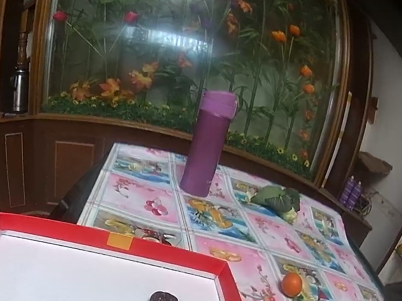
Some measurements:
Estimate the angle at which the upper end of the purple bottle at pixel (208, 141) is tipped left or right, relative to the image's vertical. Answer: right by 16 degrees
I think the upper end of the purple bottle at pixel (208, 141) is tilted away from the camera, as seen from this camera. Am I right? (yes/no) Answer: no
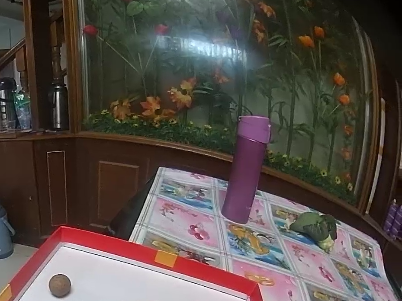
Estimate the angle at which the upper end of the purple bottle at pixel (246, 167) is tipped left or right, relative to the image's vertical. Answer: right by 10 degrees
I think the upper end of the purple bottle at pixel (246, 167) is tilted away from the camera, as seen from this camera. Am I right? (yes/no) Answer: no
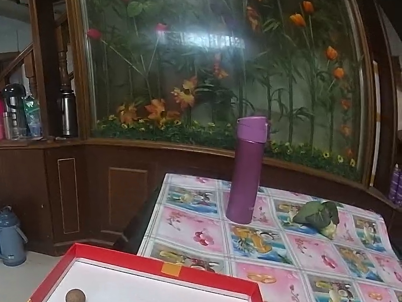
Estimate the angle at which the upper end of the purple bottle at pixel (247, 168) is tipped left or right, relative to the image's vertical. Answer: right by 8 degrees
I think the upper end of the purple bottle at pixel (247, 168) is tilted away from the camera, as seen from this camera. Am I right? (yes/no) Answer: no
